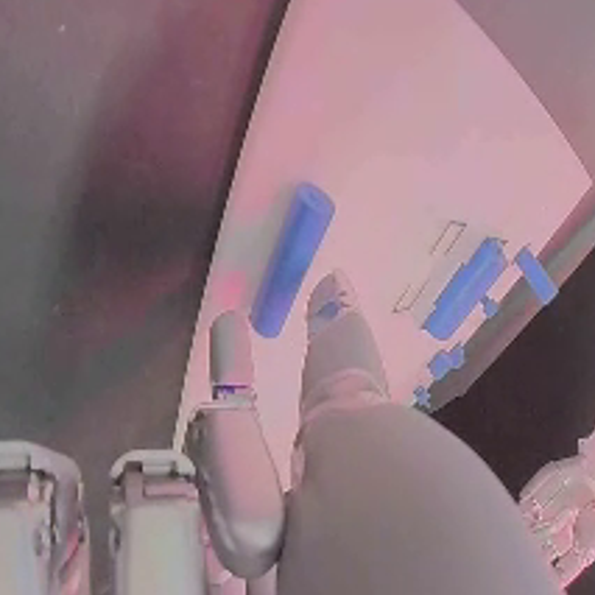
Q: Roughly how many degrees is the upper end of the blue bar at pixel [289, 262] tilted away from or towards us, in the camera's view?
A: 33° towards
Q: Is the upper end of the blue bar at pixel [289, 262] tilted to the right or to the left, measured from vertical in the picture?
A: right
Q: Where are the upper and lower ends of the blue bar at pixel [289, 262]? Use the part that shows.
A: [320, 190] and [260, 334]
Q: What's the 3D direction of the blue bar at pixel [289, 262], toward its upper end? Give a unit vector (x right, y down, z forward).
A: x=0.40, y=-0.71, z=-0.58
